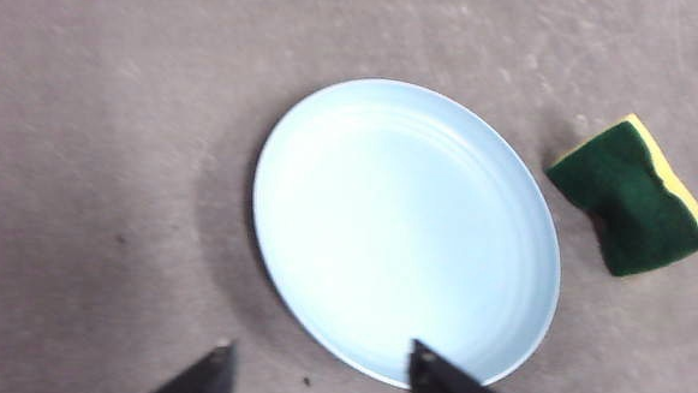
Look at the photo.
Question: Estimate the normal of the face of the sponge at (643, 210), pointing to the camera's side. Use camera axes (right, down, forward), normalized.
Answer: x=-0.70, y=0.15, z=-0.70

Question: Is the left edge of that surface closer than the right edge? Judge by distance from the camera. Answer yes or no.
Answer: No.

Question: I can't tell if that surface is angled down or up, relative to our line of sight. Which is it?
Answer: Down.

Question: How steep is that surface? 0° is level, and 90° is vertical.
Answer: 77°.

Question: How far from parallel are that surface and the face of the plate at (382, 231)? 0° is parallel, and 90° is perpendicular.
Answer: 75°.

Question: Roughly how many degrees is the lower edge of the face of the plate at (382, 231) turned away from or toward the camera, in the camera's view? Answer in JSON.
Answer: {"direction": "toward", "degrees": 25}

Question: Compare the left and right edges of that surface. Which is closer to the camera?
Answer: The left edge.

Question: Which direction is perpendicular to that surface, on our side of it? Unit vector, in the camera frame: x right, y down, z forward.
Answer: x=0.36, y=-0.44, z=-0.82

